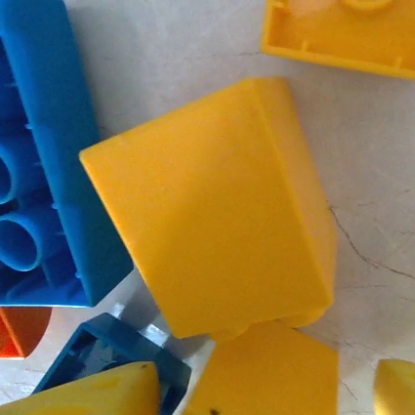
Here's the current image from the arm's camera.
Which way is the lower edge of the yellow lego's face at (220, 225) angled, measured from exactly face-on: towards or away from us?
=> Away.
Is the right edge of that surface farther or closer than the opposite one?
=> Closer.
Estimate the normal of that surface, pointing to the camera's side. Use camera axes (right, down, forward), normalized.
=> (-0.29, 0.33, -0.90)
